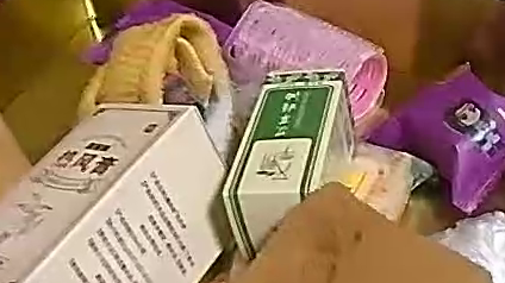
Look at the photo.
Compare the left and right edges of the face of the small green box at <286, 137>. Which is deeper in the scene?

left

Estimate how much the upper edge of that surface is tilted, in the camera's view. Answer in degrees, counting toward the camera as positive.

-54

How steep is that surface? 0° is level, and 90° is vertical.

10 deg

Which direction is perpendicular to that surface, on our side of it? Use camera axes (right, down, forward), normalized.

(-0.21, -0.79, -0.58)

